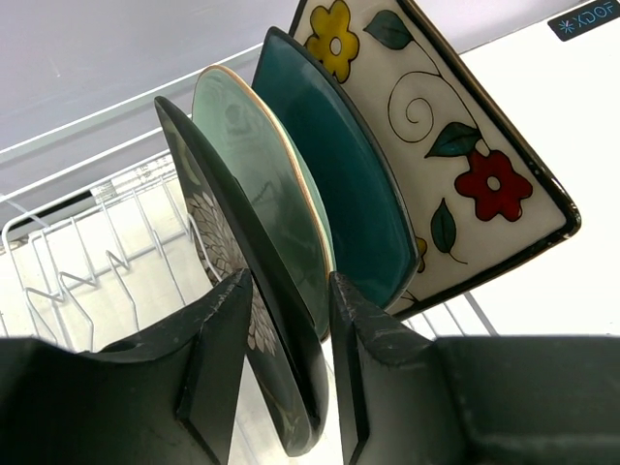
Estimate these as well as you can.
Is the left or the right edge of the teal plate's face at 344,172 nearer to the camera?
right
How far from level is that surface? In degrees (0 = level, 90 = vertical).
64 degrees
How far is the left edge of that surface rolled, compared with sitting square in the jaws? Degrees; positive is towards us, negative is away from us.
-49
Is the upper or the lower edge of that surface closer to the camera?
upper
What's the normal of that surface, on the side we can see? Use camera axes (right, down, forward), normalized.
x=-0.75, y=0.27, z=-0.60
